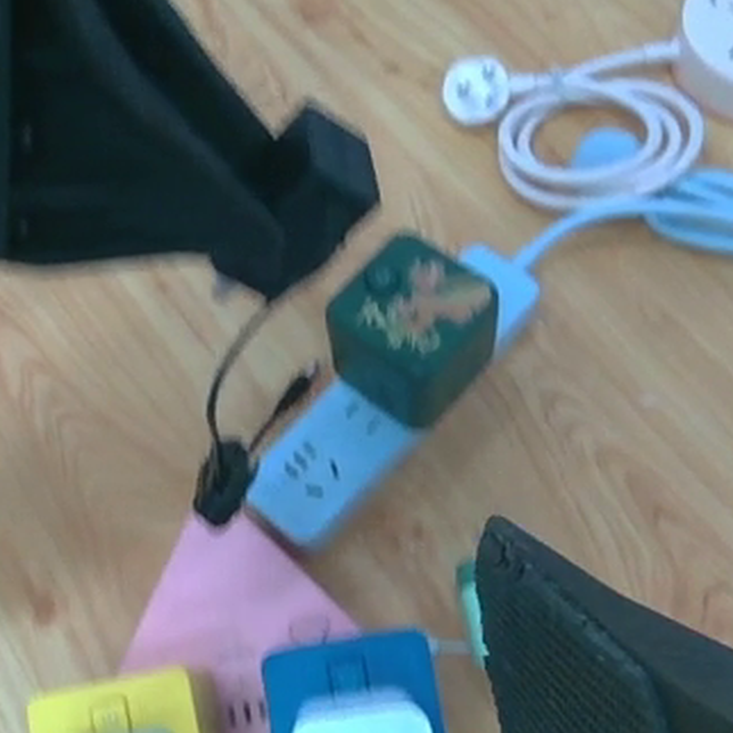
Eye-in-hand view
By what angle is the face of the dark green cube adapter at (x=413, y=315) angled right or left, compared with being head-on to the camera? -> 2 degrees left
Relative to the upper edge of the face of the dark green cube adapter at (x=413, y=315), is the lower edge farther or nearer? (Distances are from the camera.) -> nearer
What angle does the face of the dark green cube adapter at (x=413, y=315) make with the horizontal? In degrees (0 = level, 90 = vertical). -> 3 degrees
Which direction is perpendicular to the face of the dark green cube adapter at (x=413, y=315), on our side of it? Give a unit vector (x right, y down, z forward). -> (-0.06, -0.45, -0.89)
